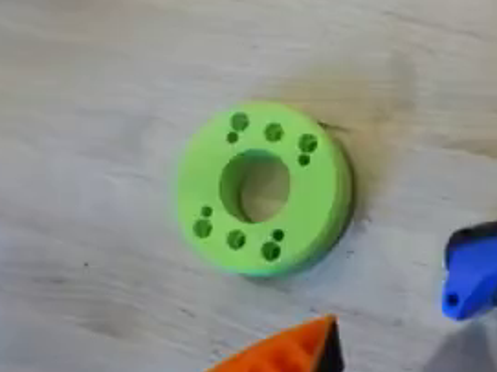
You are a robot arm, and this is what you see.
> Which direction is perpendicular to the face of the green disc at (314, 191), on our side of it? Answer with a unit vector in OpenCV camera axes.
x=-0.44, y=-0.23, z=-0.87
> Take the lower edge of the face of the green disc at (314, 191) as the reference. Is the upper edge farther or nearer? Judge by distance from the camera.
Farther.
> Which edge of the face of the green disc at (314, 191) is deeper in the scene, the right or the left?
The left edge.
